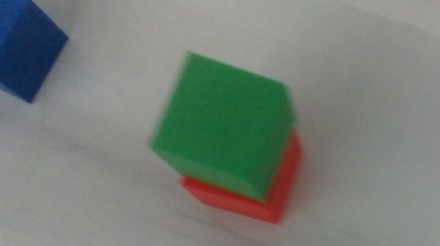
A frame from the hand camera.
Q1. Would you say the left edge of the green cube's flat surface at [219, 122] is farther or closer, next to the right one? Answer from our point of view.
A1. Farther

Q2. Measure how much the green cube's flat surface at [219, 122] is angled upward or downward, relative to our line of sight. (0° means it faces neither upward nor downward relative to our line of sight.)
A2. 24° up

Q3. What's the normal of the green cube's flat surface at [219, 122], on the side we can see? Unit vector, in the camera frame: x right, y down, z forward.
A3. x=-0.21, y=-0.39, z=-0.90

